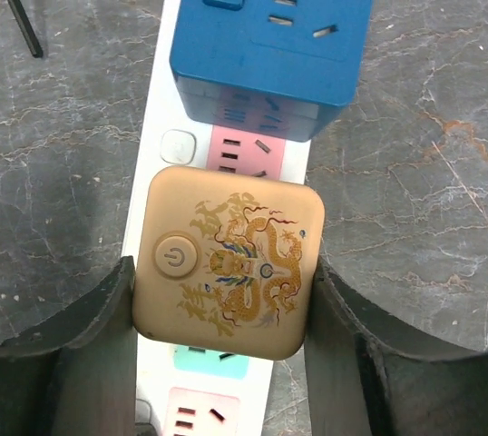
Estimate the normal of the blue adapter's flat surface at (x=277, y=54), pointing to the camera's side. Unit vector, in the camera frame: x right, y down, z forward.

(0.03, 0.04, -1.00)

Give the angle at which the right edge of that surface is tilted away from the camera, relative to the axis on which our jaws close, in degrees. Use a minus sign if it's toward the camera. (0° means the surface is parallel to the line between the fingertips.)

0

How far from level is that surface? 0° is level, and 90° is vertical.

3°.

